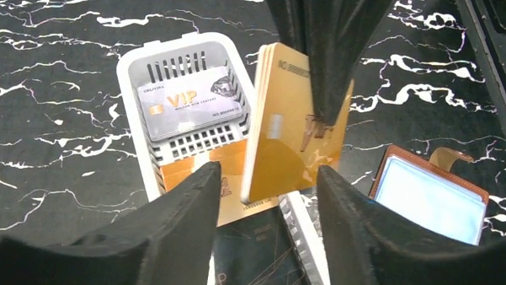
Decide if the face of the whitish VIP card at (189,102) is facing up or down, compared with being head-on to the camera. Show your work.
Normal (right, down, forward): [0.07, -0.37, -0.93]
Result: Up.
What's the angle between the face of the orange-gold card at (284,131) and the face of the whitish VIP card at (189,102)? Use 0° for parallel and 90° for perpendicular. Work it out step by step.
Normal (right, down, forward): [0.80, 0.22, -0.56]
Other normal: [0.07, -0.37, -0.93]
Result: 61 deg.
